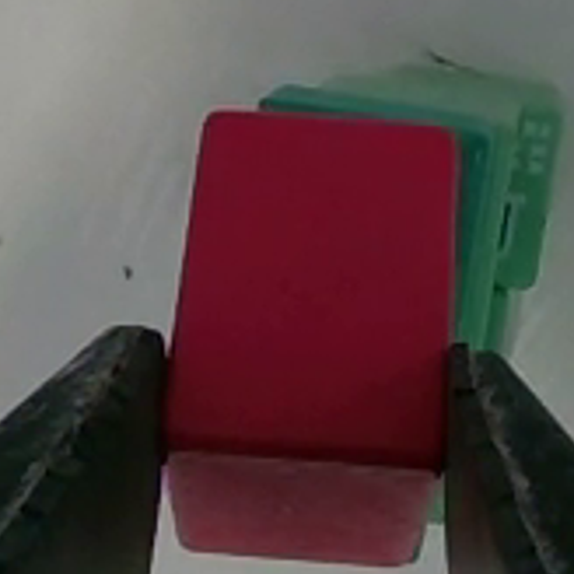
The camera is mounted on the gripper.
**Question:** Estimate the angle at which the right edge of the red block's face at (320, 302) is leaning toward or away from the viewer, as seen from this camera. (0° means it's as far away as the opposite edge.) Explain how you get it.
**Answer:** Normal (right, down, forward): [0.01, -0.39, -0.92]
Result: 2 degrees away.

